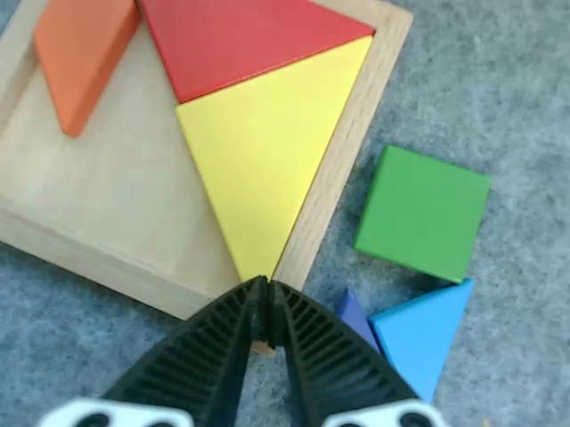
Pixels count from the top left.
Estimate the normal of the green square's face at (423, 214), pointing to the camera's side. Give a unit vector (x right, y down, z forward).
x=-0.01, y=-0.10, z=-0.99
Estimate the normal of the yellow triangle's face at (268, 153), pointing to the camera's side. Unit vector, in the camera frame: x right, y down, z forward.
x=0.03, y=-0.09, z=-1.00
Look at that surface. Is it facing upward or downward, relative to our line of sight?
up
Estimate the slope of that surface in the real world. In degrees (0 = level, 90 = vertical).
0°
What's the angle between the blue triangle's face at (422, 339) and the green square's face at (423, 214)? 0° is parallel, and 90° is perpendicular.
2°
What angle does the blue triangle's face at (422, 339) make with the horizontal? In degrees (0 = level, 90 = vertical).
1°
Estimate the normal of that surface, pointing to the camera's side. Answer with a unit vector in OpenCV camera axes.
x=0.02, y=-0.08, z=-1.00
